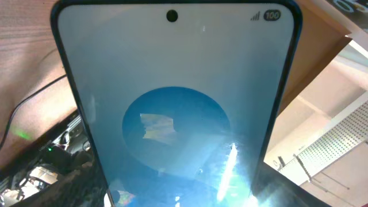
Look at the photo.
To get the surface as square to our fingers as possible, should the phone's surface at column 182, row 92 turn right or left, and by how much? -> Turn it right by 2 degrees
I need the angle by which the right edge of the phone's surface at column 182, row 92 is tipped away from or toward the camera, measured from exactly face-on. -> Toward the camera by 3 degrees
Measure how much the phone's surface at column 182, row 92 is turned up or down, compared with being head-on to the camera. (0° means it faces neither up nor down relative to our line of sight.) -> Down by 25 degrees
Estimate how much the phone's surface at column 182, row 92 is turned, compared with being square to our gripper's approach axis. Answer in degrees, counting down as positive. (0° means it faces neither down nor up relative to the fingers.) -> 2
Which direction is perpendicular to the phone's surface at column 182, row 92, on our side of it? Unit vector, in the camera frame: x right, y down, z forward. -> (-0.04, 0.47, -0.88)
